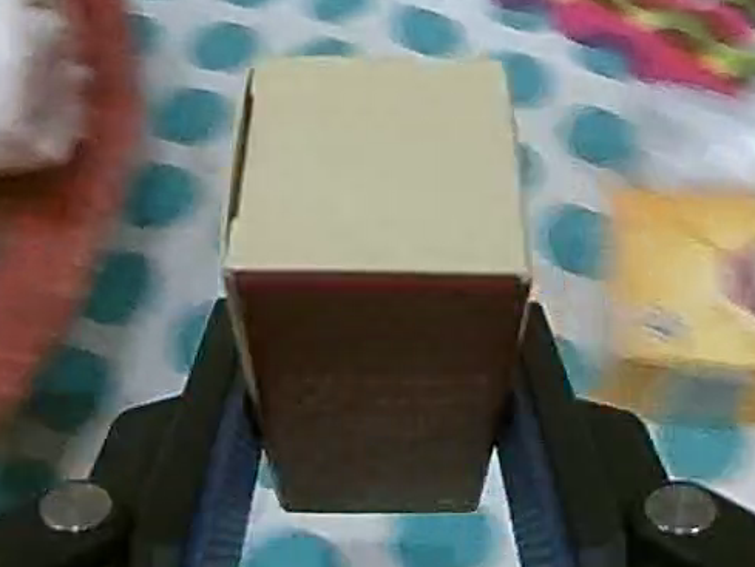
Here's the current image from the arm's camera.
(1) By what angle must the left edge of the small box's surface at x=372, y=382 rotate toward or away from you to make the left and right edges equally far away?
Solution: 0°
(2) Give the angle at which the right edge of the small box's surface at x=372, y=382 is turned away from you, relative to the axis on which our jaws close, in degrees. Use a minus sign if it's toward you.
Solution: 0
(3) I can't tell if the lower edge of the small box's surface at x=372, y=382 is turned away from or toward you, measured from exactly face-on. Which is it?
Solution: away from me
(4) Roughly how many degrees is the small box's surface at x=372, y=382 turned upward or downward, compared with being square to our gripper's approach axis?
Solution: downward by 27°
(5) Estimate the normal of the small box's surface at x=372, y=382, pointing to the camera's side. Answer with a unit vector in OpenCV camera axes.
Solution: (0.00, 0.82, -0.58)
